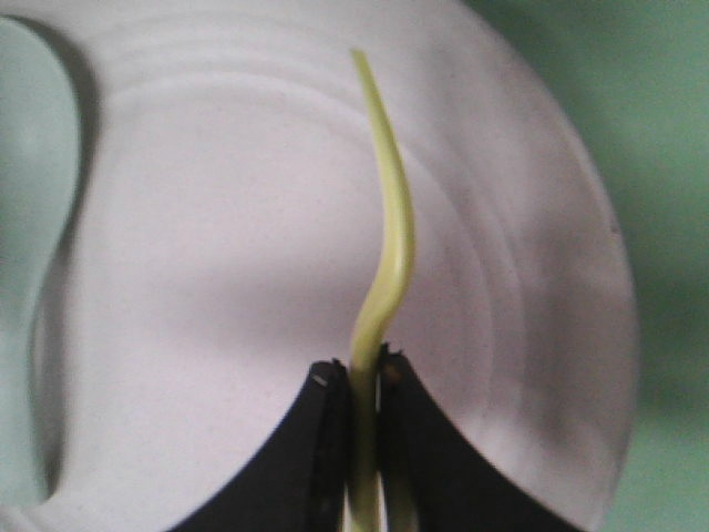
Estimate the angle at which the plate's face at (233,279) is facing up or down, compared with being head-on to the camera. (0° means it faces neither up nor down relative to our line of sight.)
down by 10°
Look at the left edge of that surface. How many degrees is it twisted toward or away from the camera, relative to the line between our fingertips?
away by 4°
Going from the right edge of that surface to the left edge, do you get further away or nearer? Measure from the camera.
further away
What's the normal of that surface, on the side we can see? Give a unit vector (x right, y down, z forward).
[-0.07, 0.15, -0.99]
